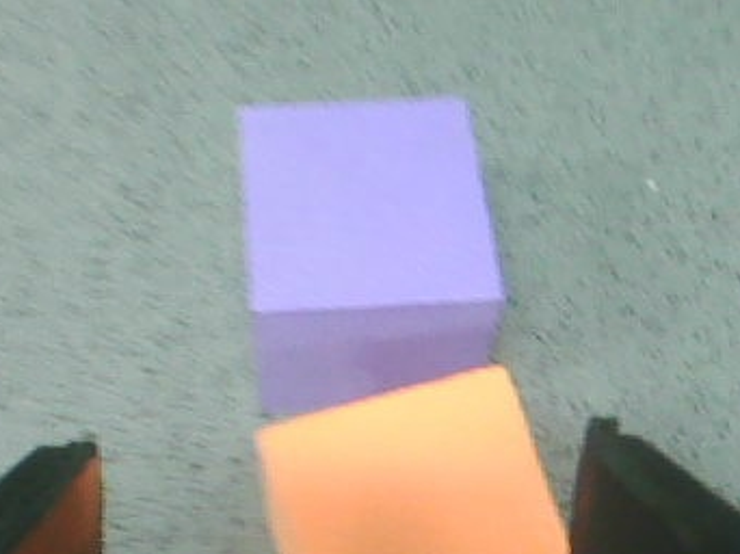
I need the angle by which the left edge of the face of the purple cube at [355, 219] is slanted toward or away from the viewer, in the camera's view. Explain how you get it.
Normal (right, down, forward): (0.04, -0.48, -0.88)
Result: 2° toward
